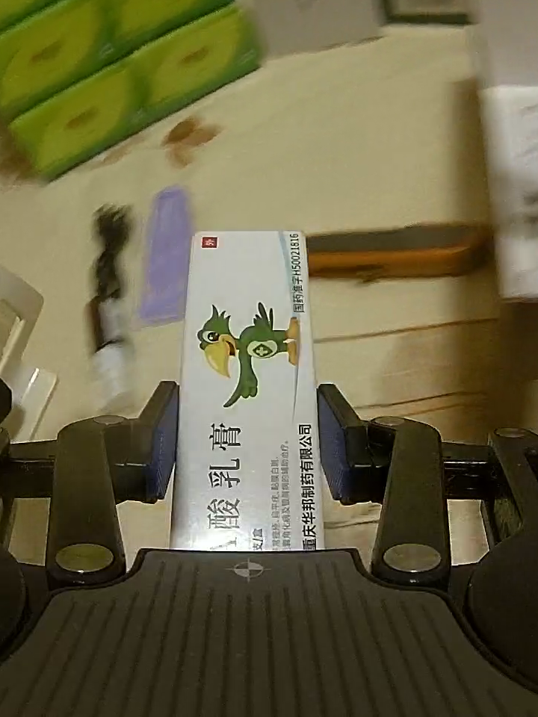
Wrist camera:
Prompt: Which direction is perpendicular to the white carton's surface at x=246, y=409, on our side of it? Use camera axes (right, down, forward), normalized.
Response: [0.00, -0.49, -0.87]

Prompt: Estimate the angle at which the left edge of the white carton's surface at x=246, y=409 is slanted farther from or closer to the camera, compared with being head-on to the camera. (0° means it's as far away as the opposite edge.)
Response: 2 deg farther

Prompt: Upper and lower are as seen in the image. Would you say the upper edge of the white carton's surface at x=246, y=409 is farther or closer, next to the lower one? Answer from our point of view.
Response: farther

